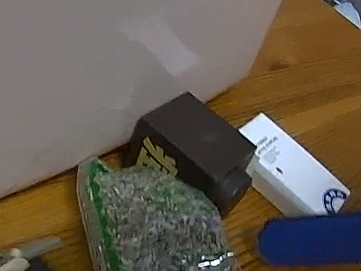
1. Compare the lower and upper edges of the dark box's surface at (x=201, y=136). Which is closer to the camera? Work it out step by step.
Normal (right, down, forward): x=0.33, y=-0.72, z=-0.61
Result: Lower
